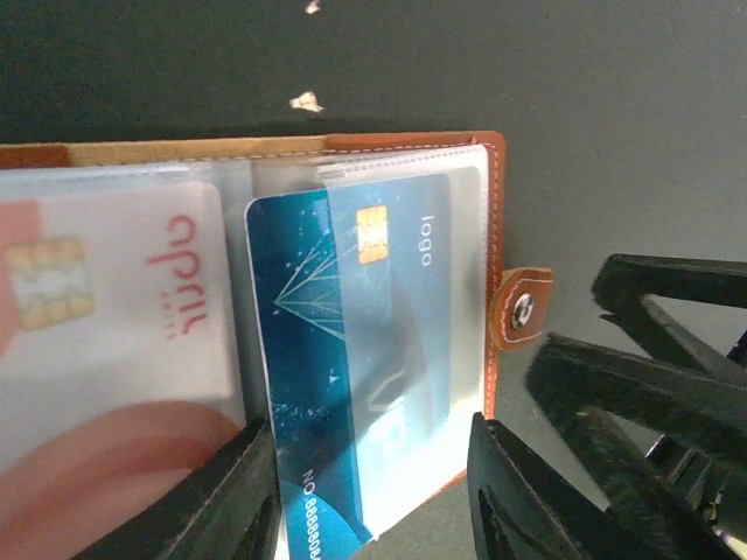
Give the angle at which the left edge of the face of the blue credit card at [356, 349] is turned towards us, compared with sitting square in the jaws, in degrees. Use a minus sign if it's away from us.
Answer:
42
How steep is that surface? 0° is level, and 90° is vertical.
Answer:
4°
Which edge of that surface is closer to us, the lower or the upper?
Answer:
The upper edge
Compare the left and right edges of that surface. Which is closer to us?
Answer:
The left edge
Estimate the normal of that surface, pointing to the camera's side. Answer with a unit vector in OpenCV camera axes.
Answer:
(0.66, 0.19, -0.73)
